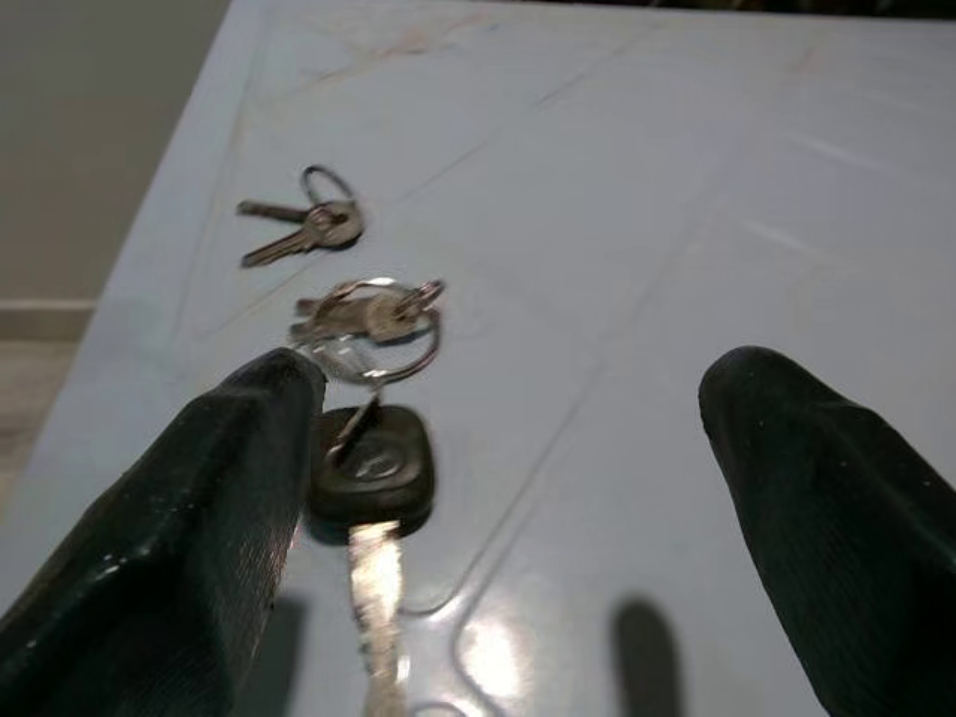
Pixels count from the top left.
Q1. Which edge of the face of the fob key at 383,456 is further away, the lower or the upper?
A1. the upper edge

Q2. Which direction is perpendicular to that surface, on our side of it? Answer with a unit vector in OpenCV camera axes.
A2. x=0.06, y=-0.71, z=-0.70

